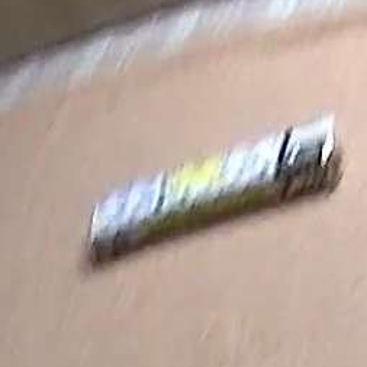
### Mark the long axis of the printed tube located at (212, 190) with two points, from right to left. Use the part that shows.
(345, 148) and (82, 240)

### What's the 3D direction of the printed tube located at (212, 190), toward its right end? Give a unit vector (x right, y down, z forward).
x=0.87, y=-0.35, z=-0.35

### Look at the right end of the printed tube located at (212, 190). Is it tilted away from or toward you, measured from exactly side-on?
toward

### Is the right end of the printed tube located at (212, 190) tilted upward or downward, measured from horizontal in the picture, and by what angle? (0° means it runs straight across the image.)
up by 19 degrees

